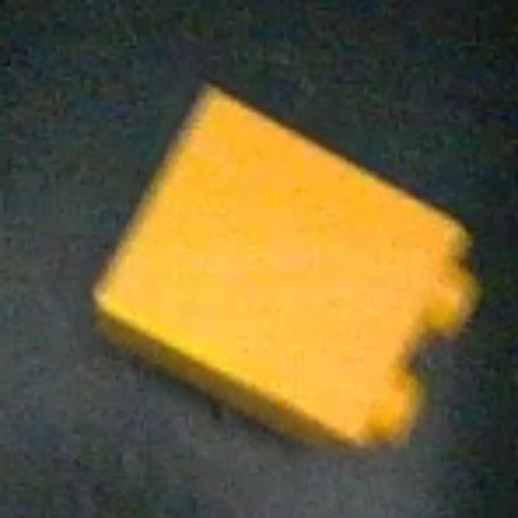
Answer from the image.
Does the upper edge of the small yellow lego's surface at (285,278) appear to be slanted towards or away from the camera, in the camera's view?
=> away from the camera
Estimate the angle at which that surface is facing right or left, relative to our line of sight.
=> 8 degrees right
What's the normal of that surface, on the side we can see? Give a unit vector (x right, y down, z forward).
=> [0.12, -0.16, -0.98]
